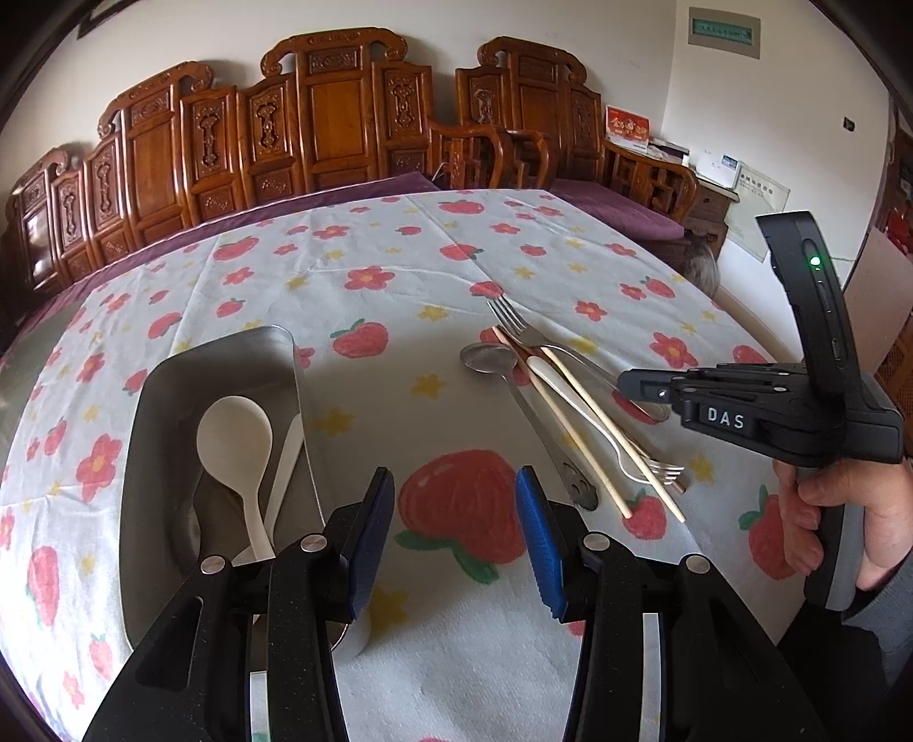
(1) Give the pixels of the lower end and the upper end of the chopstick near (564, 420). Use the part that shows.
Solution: (627, 519) and (496, 324)
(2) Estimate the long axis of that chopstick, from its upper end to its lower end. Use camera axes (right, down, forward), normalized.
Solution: (0.35, 0.66, -0.66)
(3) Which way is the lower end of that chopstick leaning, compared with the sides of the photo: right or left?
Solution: right
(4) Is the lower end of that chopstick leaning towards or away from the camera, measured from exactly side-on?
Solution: towards the camera
